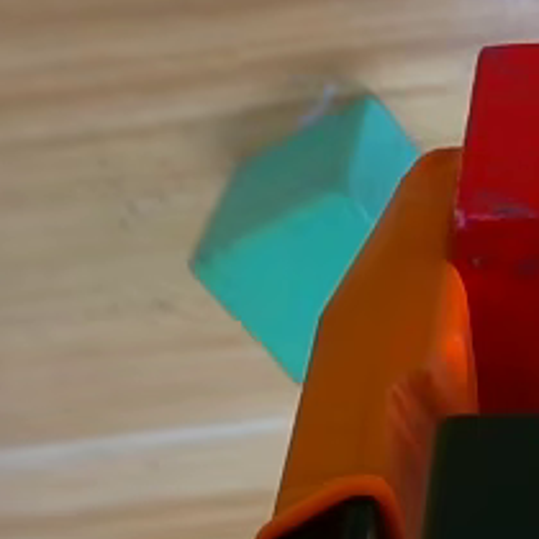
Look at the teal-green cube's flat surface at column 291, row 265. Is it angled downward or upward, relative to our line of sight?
downward
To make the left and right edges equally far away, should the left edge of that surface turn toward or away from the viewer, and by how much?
turn it 14 degrees toward the viewer
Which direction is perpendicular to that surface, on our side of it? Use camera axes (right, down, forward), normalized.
[-0.21, 0.59, -0.78]
